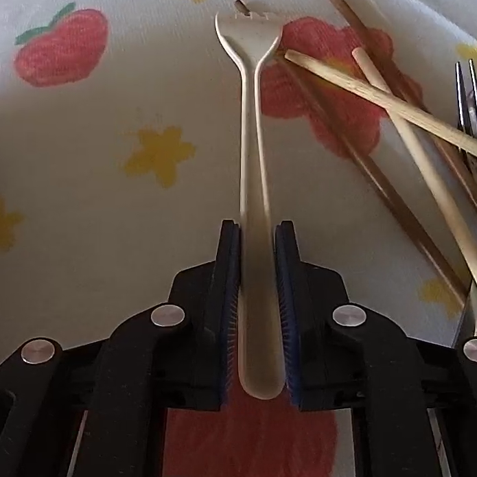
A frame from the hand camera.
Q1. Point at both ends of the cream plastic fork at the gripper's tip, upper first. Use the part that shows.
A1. (x=248, y=11) and (x=262, y=399)

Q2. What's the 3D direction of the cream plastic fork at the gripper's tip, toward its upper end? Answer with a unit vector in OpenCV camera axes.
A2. [-0.02, -0.96, 0.29]

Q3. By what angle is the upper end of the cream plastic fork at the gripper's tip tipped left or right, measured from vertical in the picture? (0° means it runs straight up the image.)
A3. 2 deg left

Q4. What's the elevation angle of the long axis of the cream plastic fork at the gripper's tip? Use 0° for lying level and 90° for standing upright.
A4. 1 deg

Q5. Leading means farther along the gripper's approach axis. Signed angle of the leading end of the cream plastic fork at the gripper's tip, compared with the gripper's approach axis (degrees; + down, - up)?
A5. -43

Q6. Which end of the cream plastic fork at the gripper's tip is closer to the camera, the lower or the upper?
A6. lower

